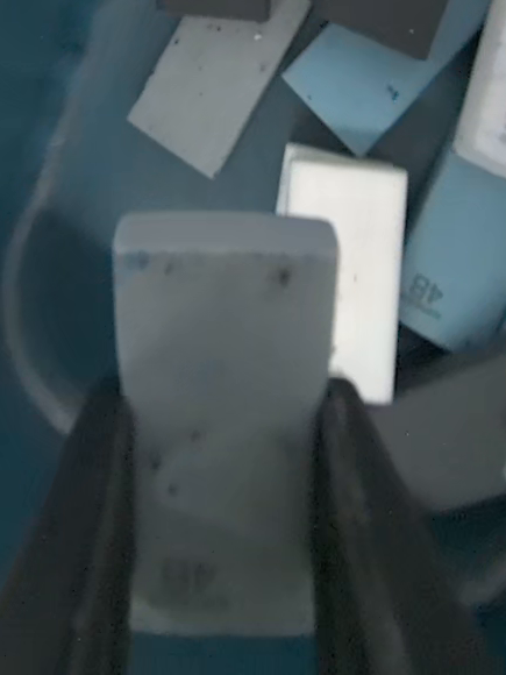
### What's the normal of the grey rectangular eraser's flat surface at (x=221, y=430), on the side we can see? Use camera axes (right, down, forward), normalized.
(0.05, 0.47, -0.88)

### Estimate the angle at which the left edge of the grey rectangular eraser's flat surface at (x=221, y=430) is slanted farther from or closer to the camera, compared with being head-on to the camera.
1° closer.

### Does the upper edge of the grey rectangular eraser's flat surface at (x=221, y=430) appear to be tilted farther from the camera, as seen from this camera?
Nope.

